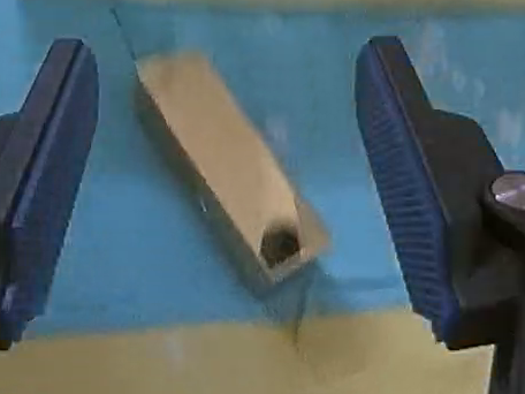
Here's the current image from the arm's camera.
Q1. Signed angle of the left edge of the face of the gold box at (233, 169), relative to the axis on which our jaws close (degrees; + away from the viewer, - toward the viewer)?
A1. -5

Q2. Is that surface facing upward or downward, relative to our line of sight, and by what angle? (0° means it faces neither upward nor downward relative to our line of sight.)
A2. 22° upward

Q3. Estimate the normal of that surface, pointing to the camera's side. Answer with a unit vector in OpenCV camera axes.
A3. x=0.13, y=-0.34, z=-0.93

